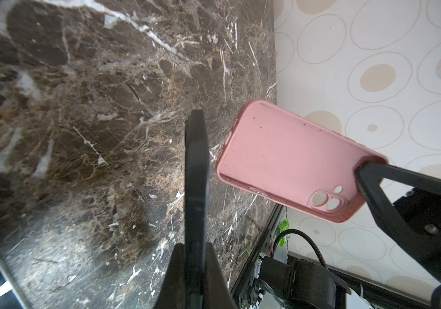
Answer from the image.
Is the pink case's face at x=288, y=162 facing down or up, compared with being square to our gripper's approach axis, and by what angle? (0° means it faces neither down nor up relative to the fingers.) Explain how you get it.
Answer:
Normal (right, down, forward): x=0.19, y=0.39, z=-0.90
Fingers: x=-0.16, y=-0.45, z=0.88
Result: up by 4°
